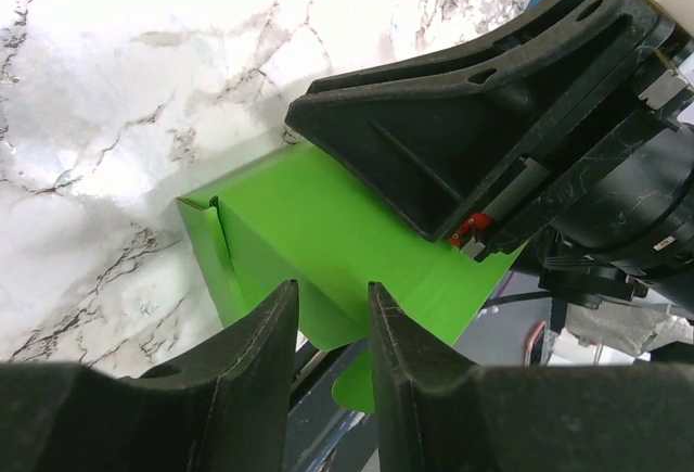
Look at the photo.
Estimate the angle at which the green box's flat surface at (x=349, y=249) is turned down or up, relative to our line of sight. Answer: Up by 36°.
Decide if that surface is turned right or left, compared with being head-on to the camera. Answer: Right.
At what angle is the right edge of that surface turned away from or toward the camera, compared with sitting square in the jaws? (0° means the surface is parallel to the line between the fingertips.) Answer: Away by 16°.
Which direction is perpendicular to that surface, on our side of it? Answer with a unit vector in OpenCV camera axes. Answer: x=0.26, y=-0.59, z=-0.76
